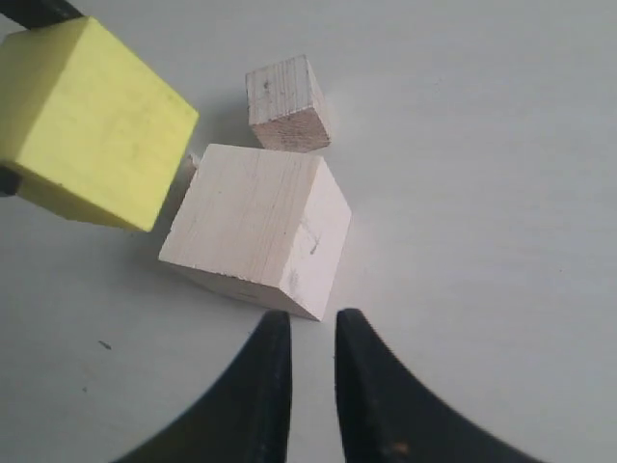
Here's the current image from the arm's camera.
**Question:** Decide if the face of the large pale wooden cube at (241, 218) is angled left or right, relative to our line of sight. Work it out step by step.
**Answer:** Normal (right, down, forward): [-0.31, -0.38, -0.87]
Result: Left

